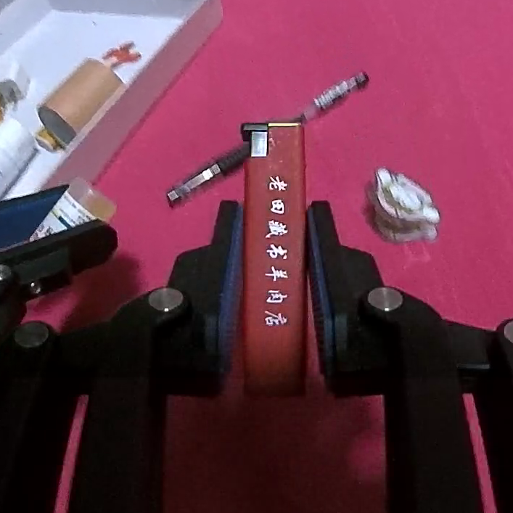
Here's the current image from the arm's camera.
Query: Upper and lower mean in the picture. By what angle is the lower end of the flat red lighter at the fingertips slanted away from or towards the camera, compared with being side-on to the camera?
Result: 3 deg towards the camera.
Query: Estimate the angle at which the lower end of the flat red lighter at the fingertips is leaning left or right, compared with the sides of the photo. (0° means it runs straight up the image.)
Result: 0 deg.
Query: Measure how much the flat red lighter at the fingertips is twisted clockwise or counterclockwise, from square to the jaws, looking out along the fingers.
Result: 0 deg.
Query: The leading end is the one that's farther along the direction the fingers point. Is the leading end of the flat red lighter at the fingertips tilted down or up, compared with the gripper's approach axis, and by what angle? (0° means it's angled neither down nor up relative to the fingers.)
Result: 51 deg up.
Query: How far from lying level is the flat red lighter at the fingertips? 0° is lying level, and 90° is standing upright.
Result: 25 deg.
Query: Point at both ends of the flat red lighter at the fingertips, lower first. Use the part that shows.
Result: 275,396 and 276,120
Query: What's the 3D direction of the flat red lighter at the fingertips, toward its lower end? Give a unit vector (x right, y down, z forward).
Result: (-0.01, 1.00, -0.05)
